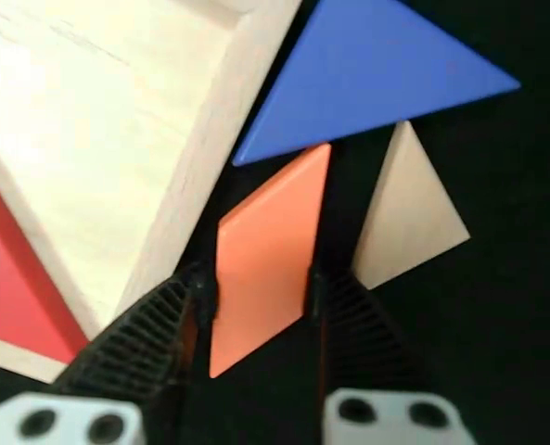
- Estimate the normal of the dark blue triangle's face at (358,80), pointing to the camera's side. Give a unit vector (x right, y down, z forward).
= x=0.08, y=0.37, z=-0.92
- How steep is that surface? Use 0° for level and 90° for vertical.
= 0 degrees.
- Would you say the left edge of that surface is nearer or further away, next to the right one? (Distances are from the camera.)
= Nearer.
